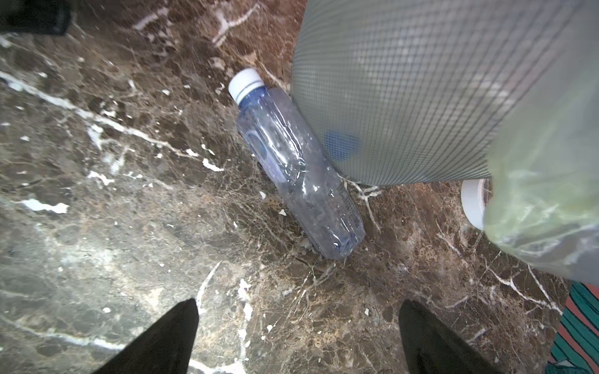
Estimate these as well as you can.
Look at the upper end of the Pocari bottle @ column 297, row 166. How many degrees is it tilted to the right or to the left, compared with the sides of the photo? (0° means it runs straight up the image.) 29° to the left.
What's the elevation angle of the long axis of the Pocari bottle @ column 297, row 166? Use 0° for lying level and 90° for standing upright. 0°.
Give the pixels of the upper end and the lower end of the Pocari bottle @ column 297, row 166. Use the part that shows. column 243, row 69 and column 347, row 255
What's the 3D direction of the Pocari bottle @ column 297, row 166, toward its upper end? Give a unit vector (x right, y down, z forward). [-0.52, -0.85, -0.06]
